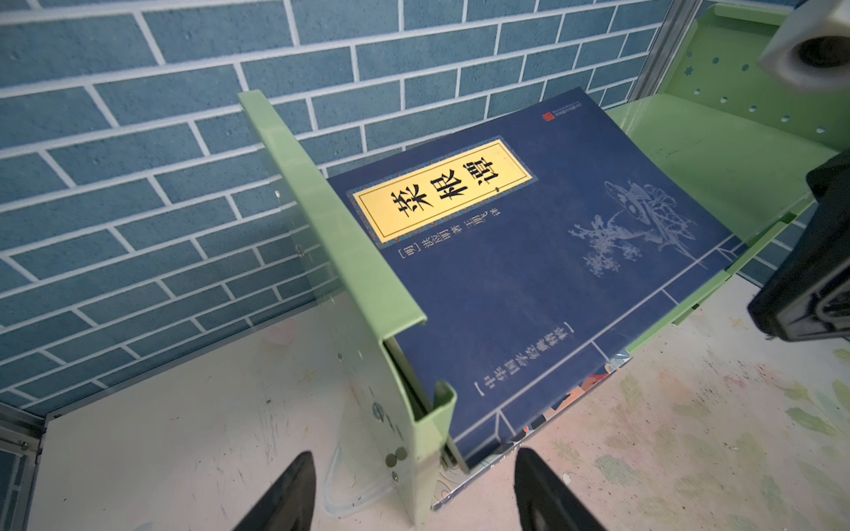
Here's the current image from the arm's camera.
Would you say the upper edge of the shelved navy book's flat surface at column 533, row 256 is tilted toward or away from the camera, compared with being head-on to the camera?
Away
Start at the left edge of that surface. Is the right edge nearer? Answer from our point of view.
No
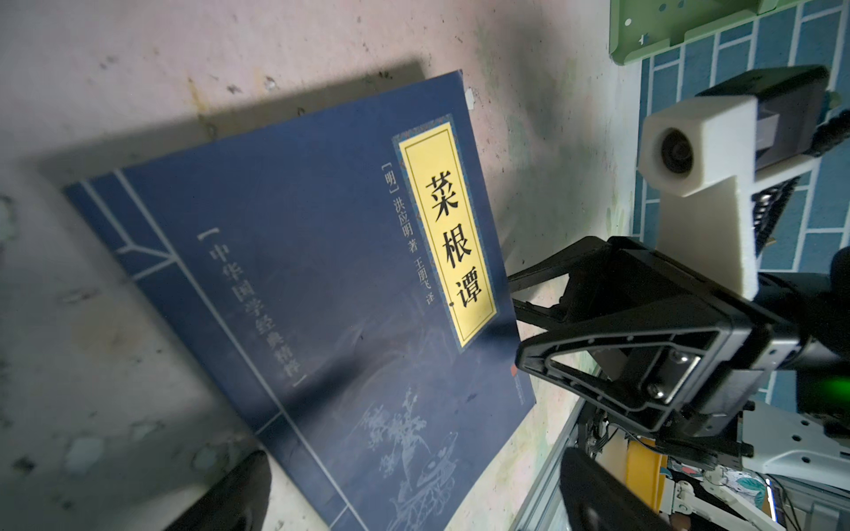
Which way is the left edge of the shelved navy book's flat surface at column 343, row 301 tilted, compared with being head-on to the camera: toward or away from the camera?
Toward
